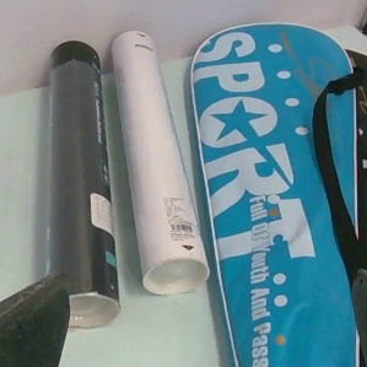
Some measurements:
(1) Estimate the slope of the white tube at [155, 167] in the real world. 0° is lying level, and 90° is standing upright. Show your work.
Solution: Ends: lower [180, 293]; upper [128, 32]
Axis, upper to lower (right, down, forward): x=0.17, y=0.71, z=-0.69
Up: x=0.07, y=-0.68, z=-0.73
Result: 2°
